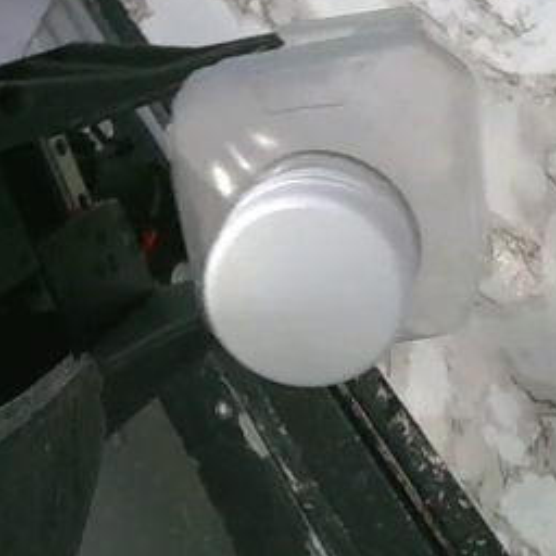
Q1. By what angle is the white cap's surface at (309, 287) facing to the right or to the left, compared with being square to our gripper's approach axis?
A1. left by 3°

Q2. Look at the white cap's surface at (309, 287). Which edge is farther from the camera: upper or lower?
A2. lower

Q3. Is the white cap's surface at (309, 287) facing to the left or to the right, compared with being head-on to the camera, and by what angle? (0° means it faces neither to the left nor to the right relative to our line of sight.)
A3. left by 7°

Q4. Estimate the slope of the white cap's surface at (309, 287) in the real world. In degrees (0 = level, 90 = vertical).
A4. 44°

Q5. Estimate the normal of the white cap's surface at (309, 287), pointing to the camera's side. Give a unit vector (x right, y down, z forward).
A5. x=-0.16, y=0.27, z=-0.95

